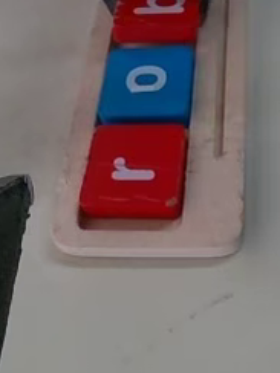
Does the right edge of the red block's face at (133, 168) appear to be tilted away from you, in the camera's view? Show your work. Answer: Normal (right, down, forward): x=-0.18, y=-0.52, z=-0.83
Result: no
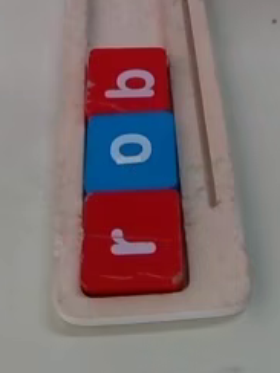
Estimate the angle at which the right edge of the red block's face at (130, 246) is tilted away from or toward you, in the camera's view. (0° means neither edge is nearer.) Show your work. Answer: Normal (right, down, forward): x=-0.07, y=-0.46, z=-0.88
Result: toward me by 5°
